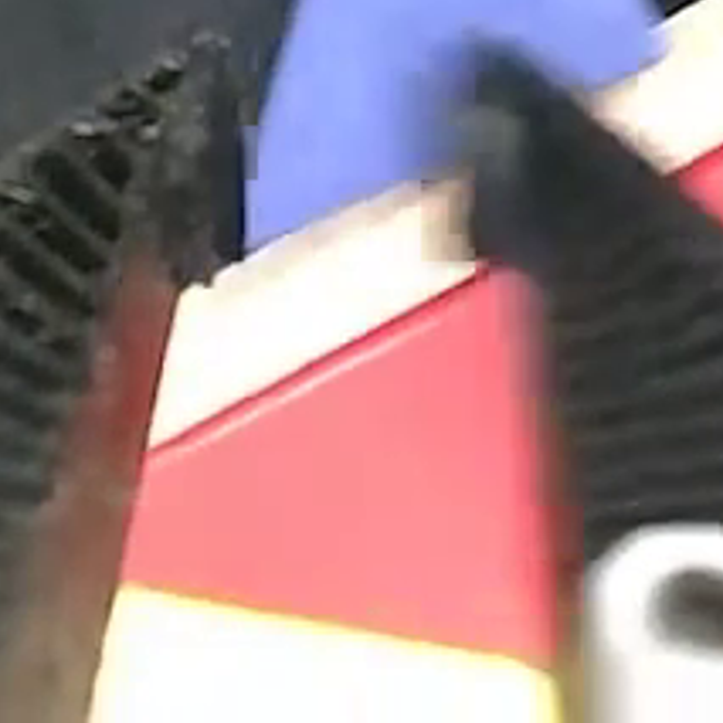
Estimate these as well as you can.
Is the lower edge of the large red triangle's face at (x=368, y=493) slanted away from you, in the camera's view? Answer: yes
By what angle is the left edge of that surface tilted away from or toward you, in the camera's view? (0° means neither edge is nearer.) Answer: toward by 1°
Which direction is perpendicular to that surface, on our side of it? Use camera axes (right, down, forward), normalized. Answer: x=0.01, y=0.62, z=-0.79
